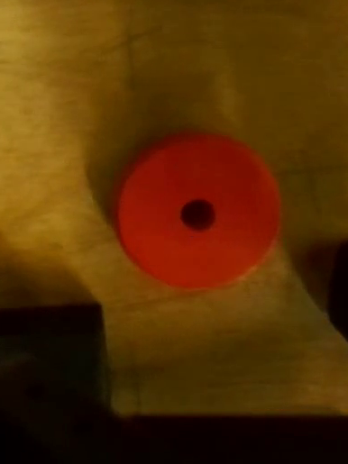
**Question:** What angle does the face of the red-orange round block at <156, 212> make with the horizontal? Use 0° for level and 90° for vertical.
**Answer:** 2°

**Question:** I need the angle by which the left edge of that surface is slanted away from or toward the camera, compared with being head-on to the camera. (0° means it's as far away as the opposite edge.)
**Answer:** 7° toward

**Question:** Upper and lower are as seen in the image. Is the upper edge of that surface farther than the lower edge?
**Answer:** No

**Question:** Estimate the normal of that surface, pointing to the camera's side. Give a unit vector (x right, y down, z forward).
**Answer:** (0.14, 0.35, -0.93)

